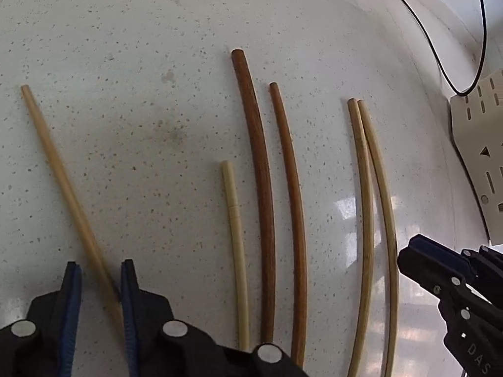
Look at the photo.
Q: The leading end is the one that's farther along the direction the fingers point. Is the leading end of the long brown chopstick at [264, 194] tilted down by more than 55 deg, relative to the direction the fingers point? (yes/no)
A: no
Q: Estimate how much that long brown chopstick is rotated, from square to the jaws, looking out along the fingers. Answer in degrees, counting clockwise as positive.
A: -2
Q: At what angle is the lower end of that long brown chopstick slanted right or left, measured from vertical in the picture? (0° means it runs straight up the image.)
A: 6 deg right
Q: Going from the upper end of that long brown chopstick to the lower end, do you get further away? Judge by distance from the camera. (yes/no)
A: no
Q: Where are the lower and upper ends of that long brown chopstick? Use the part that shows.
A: [266, 342] and [237, 49]
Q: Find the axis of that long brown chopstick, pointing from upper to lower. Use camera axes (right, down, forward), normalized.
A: [0.10, 0.98, -0.16]
